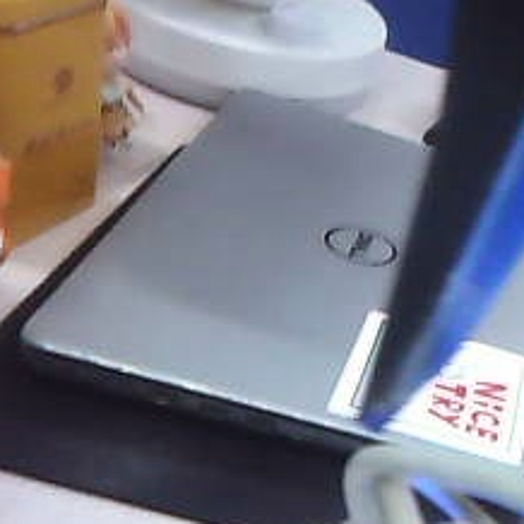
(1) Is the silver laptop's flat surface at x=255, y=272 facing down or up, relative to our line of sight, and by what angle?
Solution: up by 57 deg
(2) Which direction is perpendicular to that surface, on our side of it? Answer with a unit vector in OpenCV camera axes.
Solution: (0.16, -0.83, -0.53)
